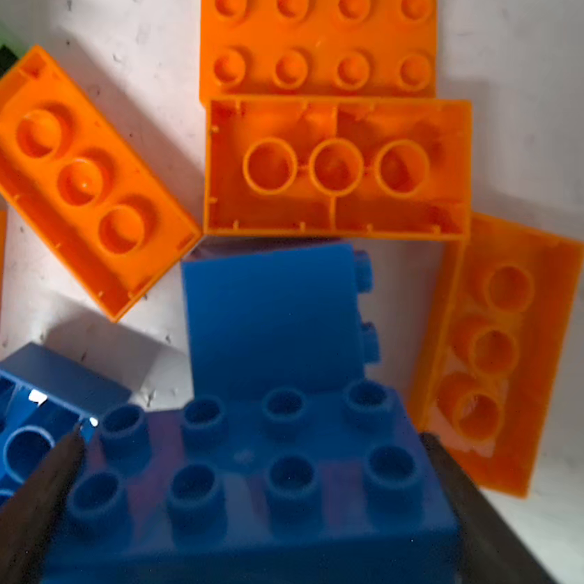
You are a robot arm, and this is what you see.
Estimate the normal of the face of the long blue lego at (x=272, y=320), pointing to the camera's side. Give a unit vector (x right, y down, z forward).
x=0.07, y=0.20, z=-0.98
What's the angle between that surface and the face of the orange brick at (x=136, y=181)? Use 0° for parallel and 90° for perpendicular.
2°
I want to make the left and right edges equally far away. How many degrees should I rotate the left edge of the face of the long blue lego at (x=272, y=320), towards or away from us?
turn it away from us by 2°
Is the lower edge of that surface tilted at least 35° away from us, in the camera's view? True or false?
false
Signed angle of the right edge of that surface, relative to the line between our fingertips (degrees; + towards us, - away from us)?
2
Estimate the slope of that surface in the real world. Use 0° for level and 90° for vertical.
1°
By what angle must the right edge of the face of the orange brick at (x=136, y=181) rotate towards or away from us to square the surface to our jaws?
turn it away from us by 2°
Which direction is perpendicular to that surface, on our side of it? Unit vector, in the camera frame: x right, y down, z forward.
x=0.06, y=0.17, z=-0.98
